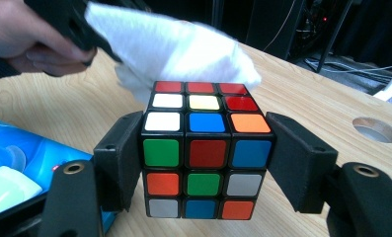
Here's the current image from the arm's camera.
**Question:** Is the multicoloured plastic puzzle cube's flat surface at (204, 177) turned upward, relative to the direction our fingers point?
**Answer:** no

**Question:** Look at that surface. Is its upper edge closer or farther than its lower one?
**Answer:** closer

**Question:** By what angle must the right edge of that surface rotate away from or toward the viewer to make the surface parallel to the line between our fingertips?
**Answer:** 0 degrees

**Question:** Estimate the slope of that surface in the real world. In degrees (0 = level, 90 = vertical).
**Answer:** 80 degrees

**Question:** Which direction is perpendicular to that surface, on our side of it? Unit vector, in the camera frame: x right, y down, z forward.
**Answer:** (0.06, 0.50, -0.86)

